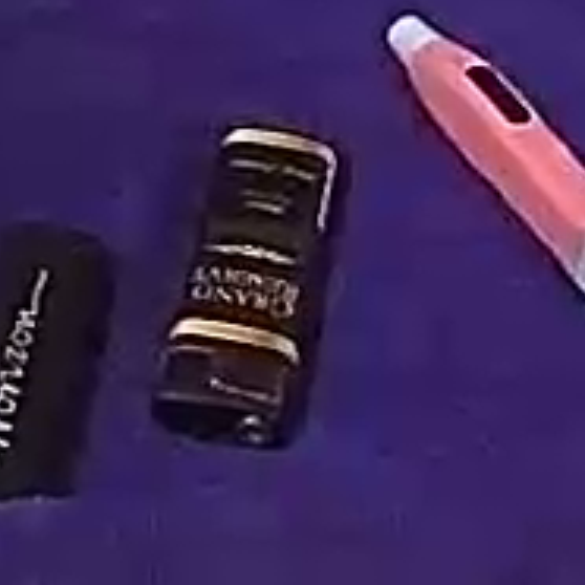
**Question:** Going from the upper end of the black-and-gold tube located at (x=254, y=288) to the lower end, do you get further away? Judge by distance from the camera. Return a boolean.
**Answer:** False

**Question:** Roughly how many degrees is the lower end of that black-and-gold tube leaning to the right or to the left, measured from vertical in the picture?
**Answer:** To the left by 10 degrees

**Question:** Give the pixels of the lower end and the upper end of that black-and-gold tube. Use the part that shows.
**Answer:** (x=224, y=448) and (x=283, y=129)

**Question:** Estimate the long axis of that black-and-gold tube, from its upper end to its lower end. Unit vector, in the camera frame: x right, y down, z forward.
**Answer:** x=-0.11, y=0.69, z=-0.71

